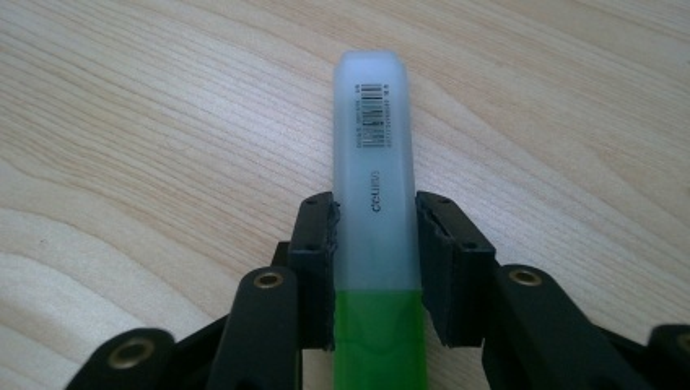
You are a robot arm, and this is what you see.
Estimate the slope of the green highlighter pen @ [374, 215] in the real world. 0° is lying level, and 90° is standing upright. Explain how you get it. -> Ends: upper [371, 51]; lower [377, 389]
Axis, lower to upper (right, down, forward): (0.01, -0.95, 0.33)
Up: (0.00, -0.32, -0.95)
Result: 0°
